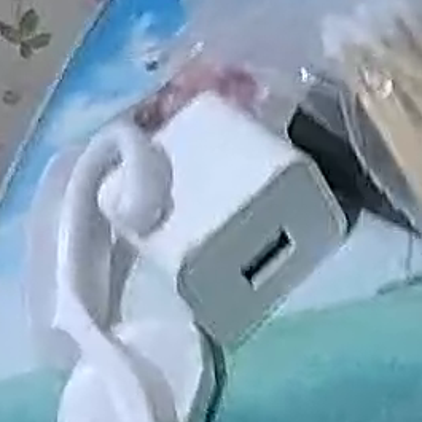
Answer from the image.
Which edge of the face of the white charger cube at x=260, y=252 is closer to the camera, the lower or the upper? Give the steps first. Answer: Normal (right, down, forward): x=0.37, y=0.40, z=-0.84
Result: Upper.
